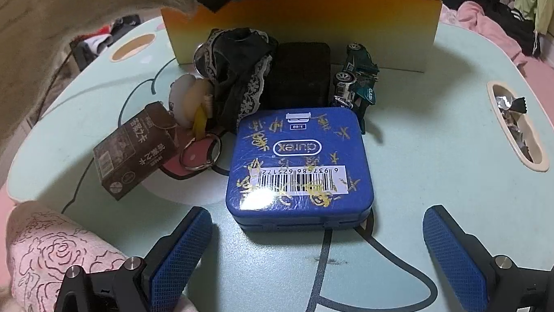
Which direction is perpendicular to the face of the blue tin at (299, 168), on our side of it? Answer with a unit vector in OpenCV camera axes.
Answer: x=-0.14, y=-0.60, z=-0.79
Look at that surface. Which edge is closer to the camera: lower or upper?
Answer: lower
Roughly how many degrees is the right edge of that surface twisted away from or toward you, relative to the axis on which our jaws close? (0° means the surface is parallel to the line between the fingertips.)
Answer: toward by 1 deg
